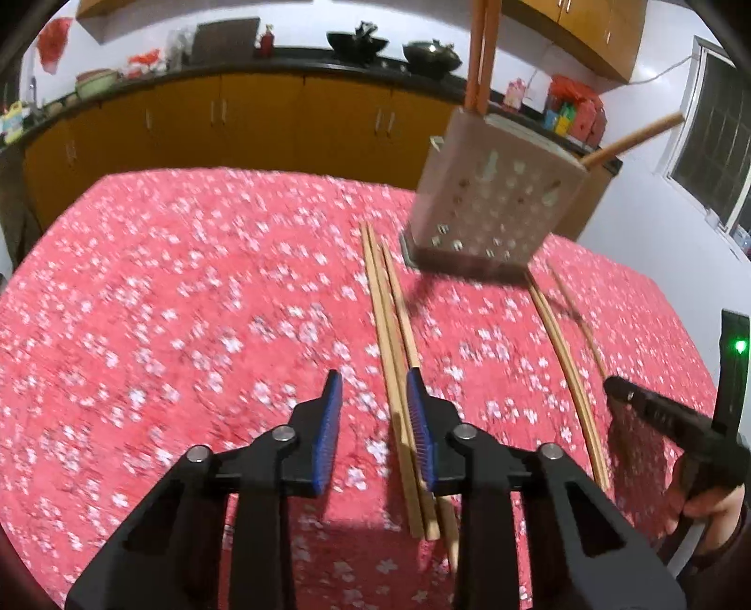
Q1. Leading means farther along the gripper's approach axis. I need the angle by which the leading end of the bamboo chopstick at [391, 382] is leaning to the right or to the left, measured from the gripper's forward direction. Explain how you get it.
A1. Ends: upper [363, 222]; lower [418, 538]
Axis, lower to upper (right, down, forward): (-0.13, -0.75, 0.65)
Fingers: (-0.01, -0.27, 0.96)
Result: left by 8°

